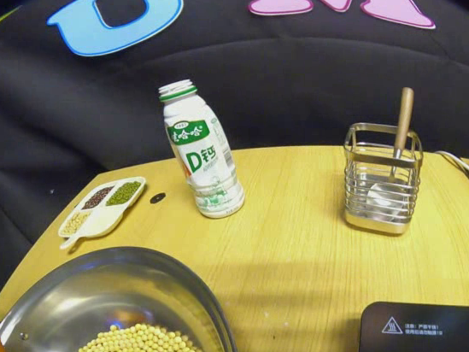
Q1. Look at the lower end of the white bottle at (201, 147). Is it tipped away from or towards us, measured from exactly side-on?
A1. Away from us.

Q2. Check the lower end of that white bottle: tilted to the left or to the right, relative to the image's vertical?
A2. To the right.

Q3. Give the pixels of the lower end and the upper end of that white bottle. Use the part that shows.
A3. (226, 215) and (176, 81)

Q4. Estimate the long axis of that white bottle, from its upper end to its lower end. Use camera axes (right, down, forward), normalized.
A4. [0.25, 0.92, 0.31]

